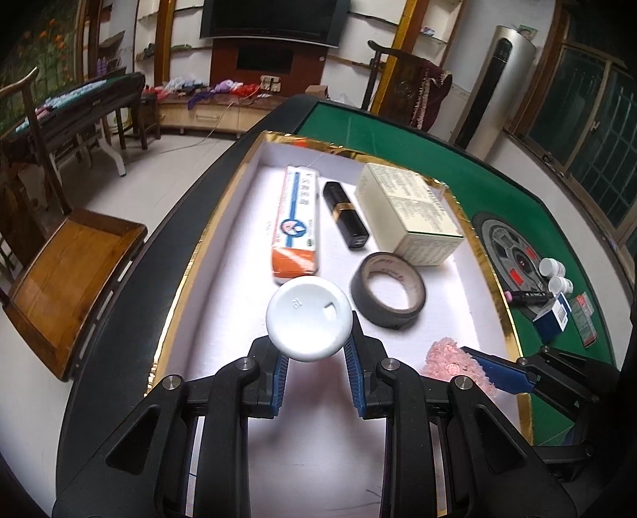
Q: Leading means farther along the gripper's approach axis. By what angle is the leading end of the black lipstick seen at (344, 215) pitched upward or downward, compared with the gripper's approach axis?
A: 44 degrees upward
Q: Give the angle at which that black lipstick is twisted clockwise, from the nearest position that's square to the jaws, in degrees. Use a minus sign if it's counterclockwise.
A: -24
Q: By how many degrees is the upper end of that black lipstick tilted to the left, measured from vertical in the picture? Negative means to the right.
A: 26
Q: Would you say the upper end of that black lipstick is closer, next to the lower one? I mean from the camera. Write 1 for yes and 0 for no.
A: 0
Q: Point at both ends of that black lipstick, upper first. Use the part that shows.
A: (328, 181) and (360, 248)
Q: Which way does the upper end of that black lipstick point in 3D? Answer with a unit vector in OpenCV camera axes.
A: x=-0.30, y=-0.82, z=0.49
